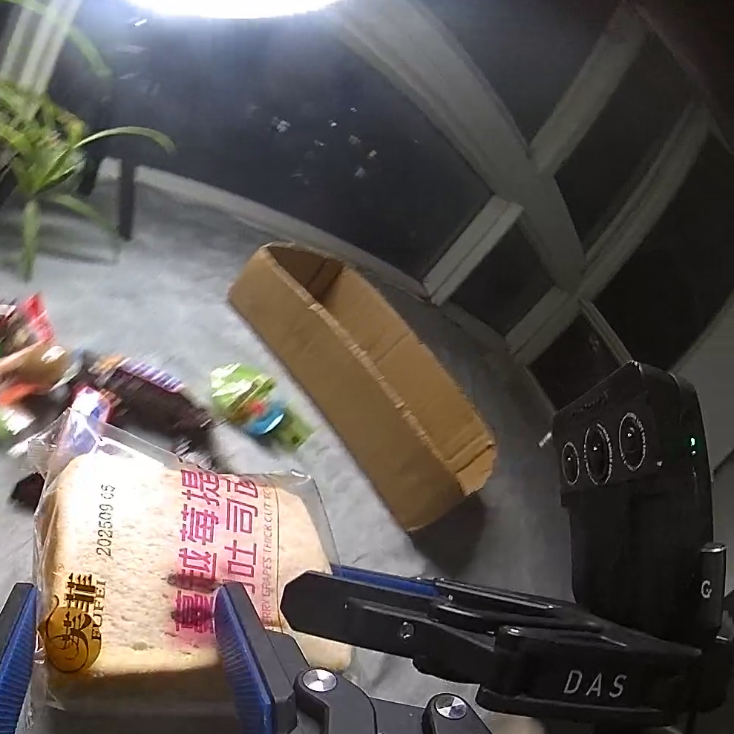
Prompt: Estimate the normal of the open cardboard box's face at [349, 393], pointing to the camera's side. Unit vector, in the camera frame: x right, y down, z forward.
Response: x=-0.49, y=0.20, z=-0.85

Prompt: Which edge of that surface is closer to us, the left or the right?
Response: Right

